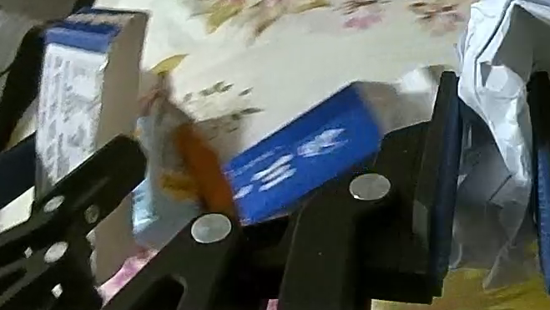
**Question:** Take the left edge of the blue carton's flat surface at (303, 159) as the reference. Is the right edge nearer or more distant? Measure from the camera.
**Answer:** Nearer

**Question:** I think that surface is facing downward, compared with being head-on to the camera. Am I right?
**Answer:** Nope

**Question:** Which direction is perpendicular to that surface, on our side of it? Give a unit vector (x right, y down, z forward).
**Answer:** x=-0.53, y=-0.47, z=-0.71

